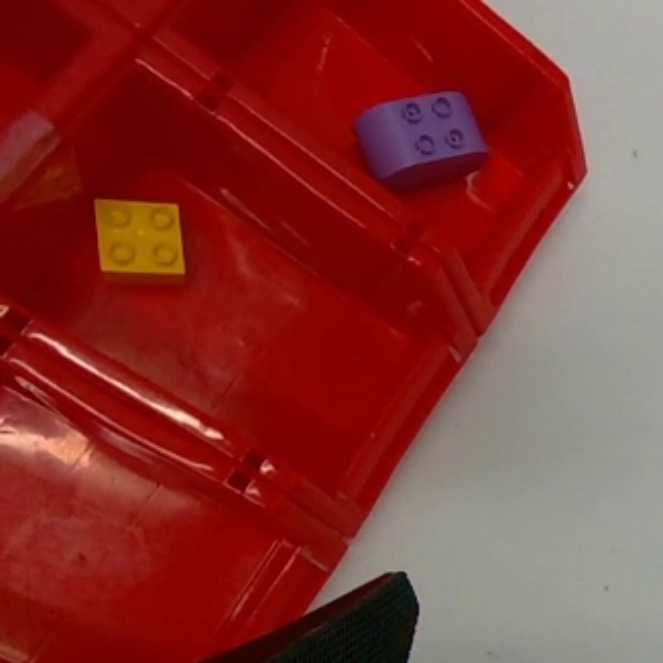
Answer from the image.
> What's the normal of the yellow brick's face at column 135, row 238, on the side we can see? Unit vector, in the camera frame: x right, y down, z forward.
[0.17, -0.20, -0.97]
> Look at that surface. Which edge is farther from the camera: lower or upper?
The upper edge.
